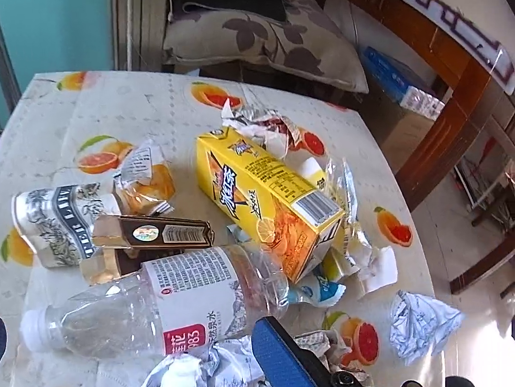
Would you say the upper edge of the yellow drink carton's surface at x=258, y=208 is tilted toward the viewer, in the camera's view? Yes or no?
Yes.
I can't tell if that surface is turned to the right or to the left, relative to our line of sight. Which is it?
To the left.
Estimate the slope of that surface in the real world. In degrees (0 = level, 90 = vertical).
90 deg.
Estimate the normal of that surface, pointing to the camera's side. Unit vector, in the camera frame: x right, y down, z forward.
(-0.71, 0.32, -0.62)
